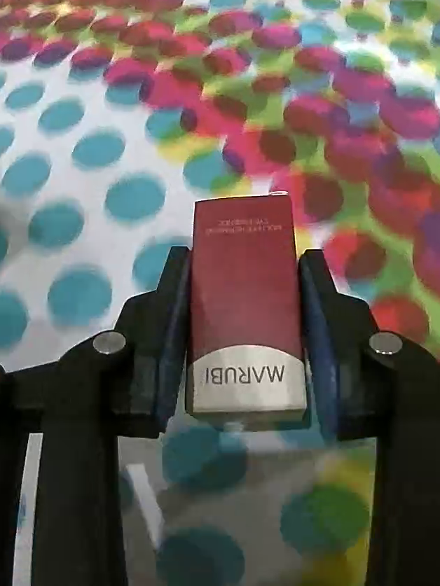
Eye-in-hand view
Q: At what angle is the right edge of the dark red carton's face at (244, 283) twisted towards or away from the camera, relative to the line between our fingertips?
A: 1 deg away
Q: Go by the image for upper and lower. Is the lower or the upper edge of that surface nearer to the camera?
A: lower
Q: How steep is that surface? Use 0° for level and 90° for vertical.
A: 6 deg
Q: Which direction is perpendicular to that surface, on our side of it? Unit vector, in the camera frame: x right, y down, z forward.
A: x=-0.03, y=-0.47, z=-0.88
